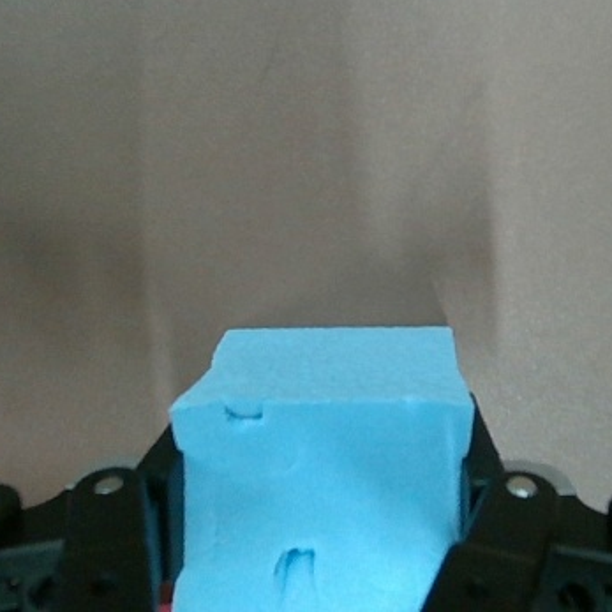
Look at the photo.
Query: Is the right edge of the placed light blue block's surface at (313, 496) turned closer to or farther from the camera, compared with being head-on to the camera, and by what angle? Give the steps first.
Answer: Normal (right, down, forward): x=-0.09, y=0.17, z=-0.98
Result: Closer to the camera by 5 degrees
